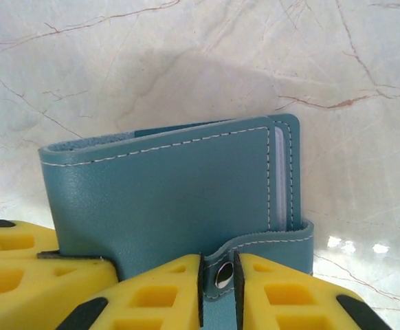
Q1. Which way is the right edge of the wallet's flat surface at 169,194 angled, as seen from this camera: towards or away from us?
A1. away

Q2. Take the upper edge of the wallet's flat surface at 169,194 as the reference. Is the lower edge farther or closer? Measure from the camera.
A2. farther

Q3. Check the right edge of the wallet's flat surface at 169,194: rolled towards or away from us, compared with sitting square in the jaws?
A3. away

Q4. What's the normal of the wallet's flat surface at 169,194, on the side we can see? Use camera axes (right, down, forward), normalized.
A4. x=0.27, y=0.20, z=-0.94

